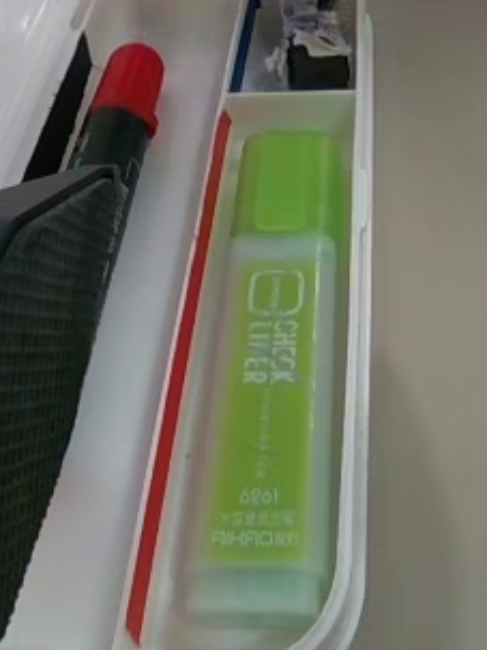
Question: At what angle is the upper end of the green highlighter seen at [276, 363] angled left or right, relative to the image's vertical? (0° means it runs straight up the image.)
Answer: 3 degrees right

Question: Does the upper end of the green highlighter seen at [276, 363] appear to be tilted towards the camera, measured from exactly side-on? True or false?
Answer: false

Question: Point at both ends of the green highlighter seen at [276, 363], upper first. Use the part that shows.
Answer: [287, 129] and [264, 629]

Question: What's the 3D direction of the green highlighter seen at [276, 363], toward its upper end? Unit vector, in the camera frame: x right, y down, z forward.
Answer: [0.06, -0.87, 0.49]

